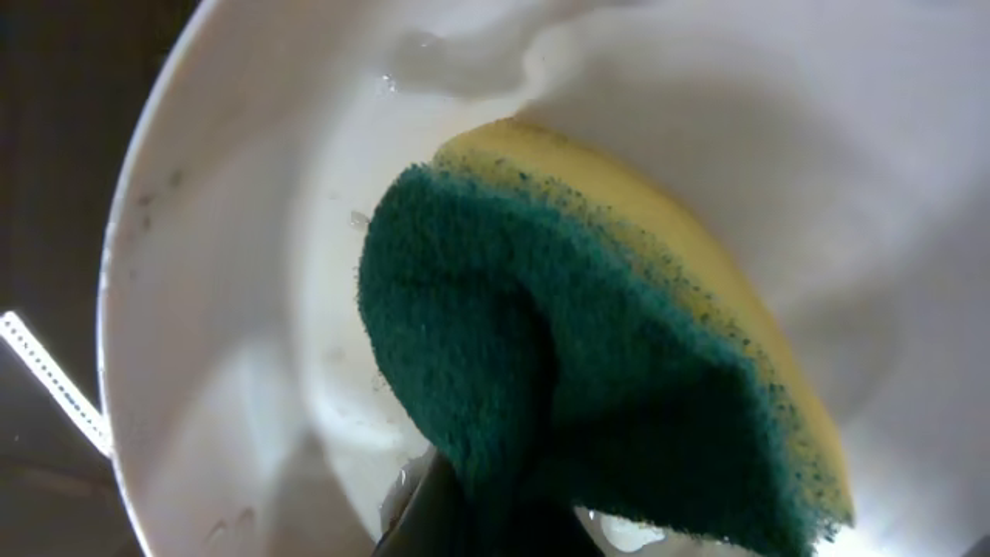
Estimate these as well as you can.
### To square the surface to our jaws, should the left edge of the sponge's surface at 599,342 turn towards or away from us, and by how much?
turn it towards us by 2 deg

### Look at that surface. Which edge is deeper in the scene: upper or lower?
lower

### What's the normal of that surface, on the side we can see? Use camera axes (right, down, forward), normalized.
x=-0.04, y=0.19, z=-0.98

